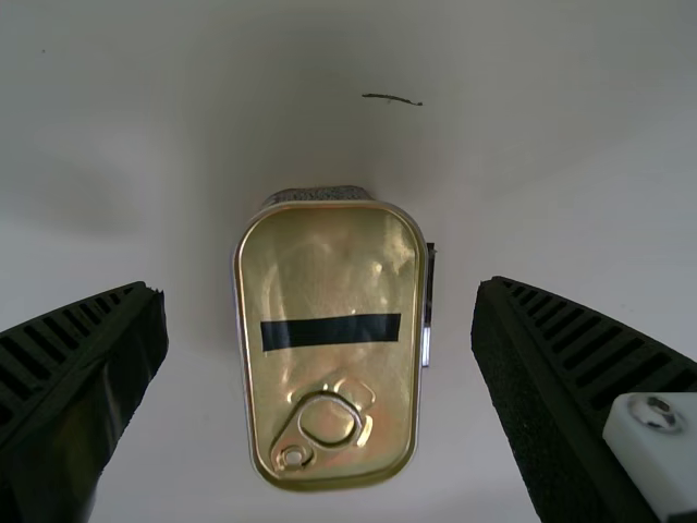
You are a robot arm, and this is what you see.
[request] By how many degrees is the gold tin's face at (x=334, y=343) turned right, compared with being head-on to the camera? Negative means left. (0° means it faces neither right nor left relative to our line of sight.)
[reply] 7
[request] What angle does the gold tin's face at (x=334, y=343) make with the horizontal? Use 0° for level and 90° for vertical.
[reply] 1°
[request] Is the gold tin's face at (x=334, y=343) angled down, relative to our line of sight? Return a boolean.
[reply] true
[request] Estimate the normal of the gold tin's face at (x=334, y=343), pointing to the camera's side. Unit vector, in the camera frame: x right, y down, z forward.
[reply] x=0.14, y=0.28, z=-0.95
